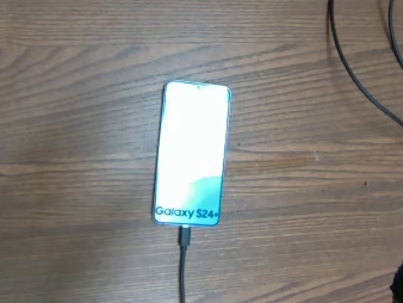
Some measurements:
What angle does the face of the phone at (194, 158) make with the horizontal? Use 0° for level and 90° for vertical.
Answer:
1 degree
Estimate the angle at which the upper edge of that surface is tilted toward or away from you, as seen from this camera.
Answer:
1 degree away from me
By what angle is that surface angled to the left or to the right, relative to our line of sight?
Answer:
12 degrees to the right
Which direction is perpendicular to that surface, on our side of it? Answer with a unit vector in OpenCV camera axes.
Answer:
(0.22, -0.03, -0.98)
